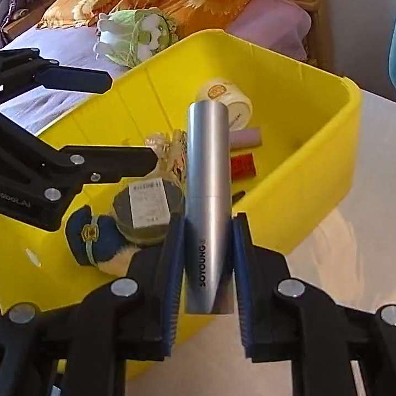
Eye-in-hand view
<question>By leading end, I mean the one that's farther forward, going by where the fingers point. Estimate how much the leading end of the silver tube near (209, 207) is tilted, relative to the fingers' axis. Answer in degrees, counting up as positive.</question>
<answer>44</answer>
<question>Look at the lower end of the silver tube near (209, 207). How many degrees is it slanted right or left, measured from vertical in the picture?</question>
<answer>2° left</answer>
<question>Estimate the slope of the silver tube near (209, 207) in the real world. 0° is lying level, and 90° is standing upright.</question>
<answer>12°</answer>
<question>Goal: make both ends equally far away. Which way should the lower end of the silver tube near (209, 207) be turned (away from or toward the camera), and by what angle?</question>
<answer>Turn it 22° away from the camera</answer>
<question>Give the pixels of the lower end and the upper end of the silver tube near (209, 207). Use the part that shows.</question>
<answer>(206, 314) and (212, 98)</answer>
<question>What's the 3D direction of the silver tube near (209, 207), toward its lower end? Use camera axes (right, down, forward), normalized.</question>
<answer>[-0.04, 0.93, -0.36]</answer>
